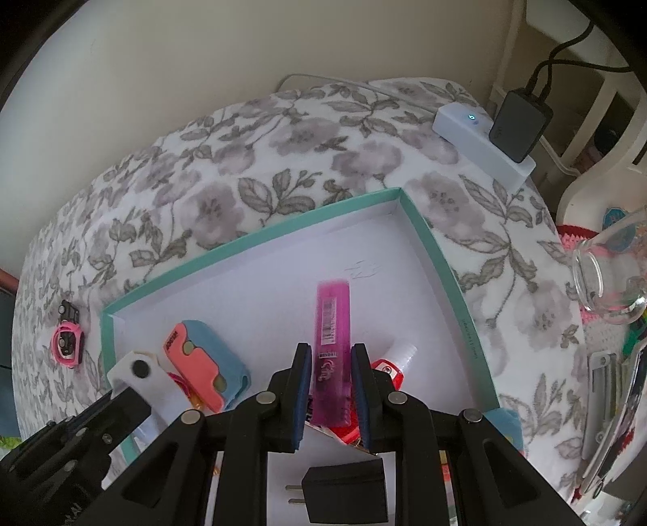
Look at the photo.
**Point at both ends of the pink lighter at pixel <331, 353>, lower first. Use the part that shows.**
<329, 426> and <332, 280>

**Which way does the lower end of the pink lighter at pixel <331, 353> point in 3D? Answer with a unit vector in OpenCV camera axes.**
[-0.03, 0.90, -0.43]

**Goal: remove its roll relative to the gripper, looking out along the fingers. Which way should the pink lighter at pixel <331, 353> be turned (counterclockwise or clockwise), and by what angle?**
Turn it counterclockwise by 1 degree

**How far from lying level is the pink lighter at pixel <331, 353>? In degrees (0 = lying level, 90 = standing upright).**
3 degrees

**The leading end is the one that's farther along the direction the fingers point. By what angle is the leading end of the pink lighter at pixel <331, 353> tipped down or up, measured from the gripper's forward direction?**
Up by 55 degrees

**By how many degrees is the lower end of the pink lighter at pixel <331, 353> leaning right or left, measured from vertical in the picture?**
Left by 1 degree

